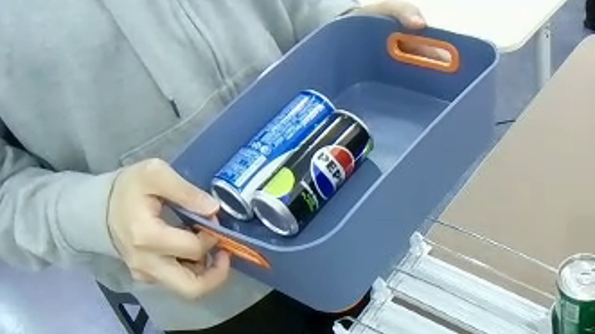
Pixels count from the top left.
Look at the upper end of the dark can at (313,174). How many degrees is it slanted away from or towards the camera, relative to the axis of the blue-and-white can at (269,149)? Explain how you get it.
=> Ends: upper (363,124); lower (265,225)
Axis, lower to upper (right, down, forward): x=0.62, y=-0.64, z=0.46
Other ends: upper (324,95); lower (217,204)
Other axis, lower to upper: x=0.62, y=-0.66, z=0.42
Result: 3 deg away from the camera
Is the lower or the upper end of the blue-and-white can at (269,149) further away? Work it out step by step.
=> Ends: upper (324,95); lower (217,204)
Axis, lower to upper (right, down, forward): x=0.62, y=-0.66, z=0.42
Result: the upper end
